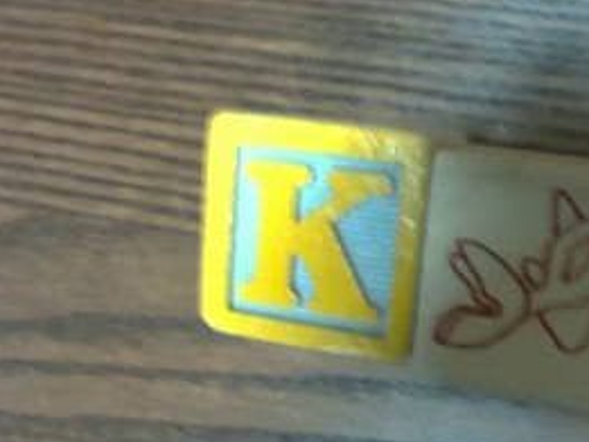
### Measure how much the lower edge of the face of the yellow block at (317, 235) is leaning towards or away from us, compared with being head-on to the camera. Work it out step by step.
Normal (right, down, forward): x=-0.40, y=0.11, z=-0.91
Result: 8° away

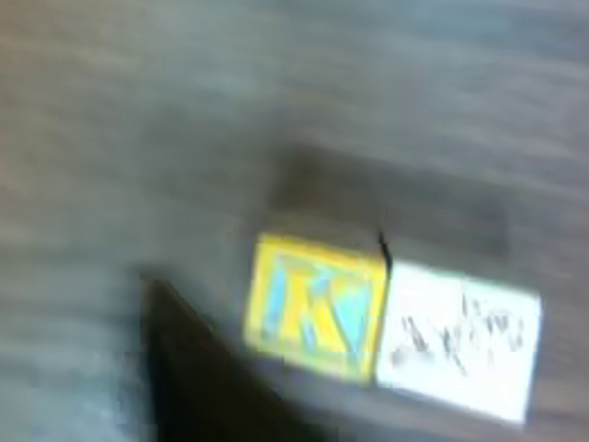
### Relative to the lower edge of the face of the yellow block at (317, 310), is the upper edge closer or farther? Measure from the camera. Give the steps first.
Normal (right, down, forward): x=-0.03, y=0.22, z=-0.97
Result: closer

